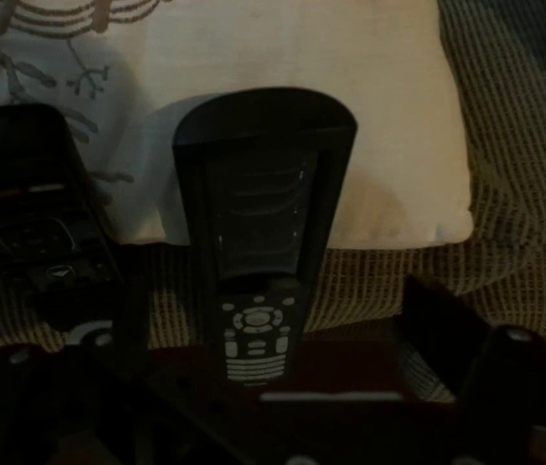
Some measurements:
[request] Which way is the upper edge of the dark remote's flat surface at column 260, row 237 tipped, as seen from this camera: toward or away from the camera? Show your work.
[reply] Normal (right, down, forward): [0.15, 0.77, -0.62]
Result: Toward the camera.
